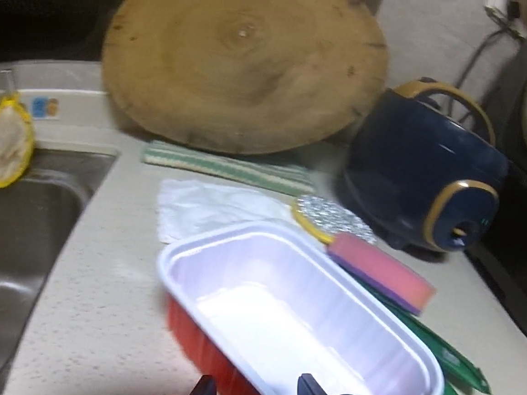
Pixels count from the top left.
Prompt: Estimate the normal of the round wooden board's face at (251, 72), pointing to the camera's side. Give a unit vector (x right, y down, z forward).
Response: [0.07, 0.18, -0.98]

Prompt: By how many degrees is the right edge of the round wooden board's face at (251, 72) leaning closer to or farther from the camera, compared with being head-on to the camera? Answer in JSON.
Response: {"direction": "farther", "degrees": 2}

